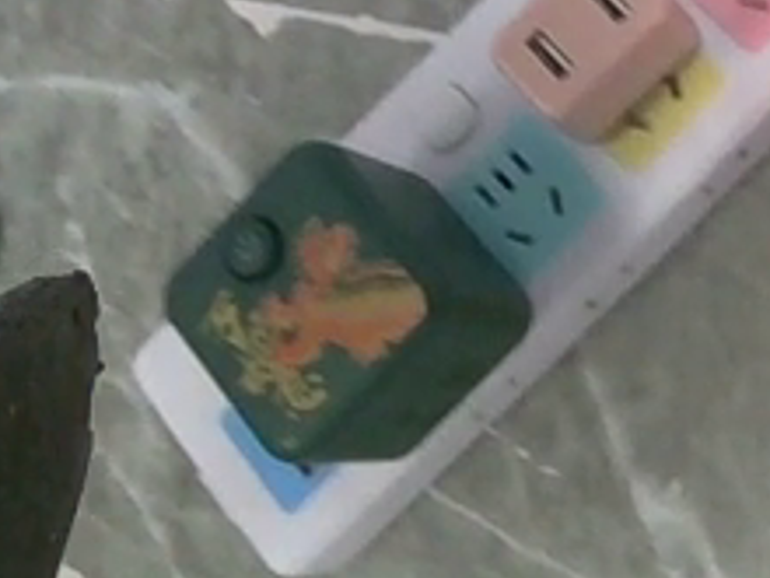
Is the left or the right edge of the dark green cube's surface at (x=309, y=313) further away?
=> Left.
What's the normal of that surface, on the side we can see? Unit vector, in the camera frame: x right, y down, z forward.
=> x=-0.43, y=-0.10, z=-0.90
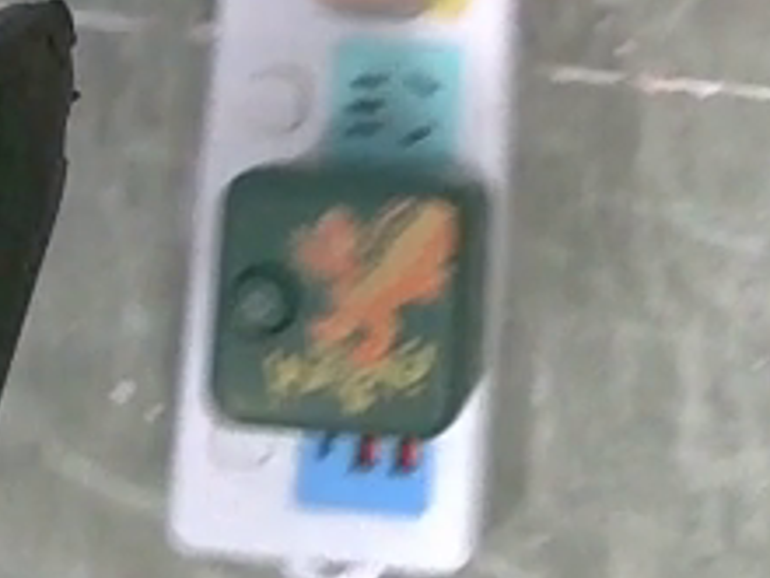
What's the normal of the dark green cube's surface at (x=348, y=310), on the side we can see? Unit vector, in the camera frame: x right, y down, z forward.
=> x=-0.17, y=0.10, z=-0.98
